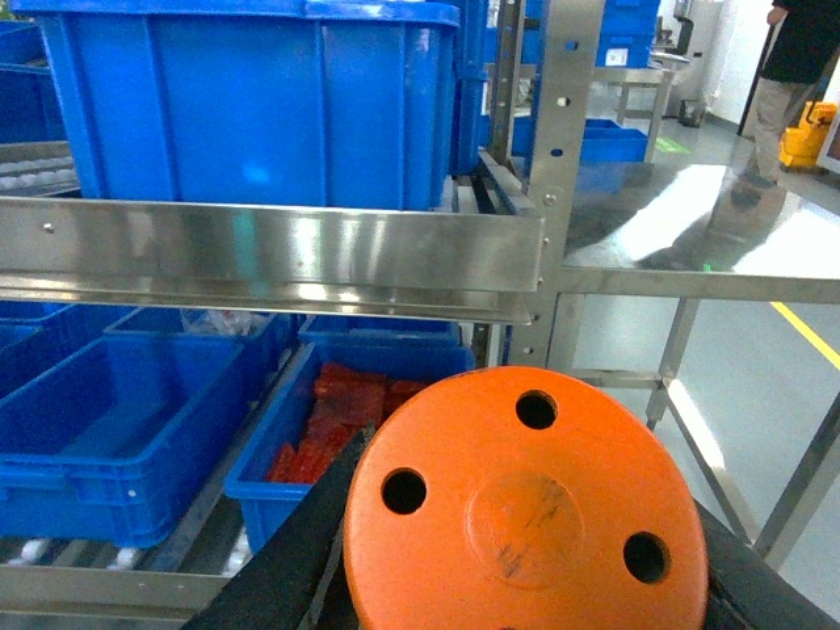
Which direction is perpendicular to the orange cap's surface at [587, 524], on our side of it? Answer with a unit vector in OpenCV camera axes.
(0.00, -0.36, -0.93)
